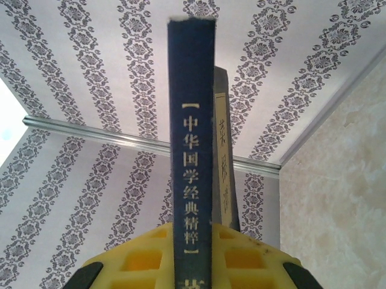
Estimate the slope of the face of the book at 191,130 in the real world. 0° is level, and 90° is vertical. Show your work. Normal (right, down, forward): [-0.06, 0.19, -0.98]
Up: [-0.98, -0.19, 0.02]
Result: 90 degrees
